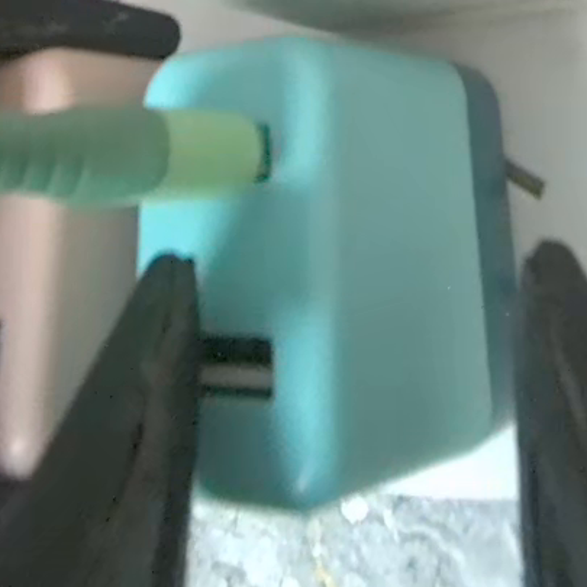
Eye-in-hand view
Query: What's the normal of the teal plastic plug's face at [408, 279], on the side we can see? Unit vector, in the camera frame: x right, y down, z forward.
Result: [0.74, 0.05, -0.67]
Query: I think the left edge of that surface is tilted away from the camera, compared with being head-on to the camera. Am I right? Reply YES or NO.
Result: NO
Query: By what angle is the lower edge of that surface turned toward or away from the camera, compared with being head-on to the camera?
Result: 2 degrees away from the camera
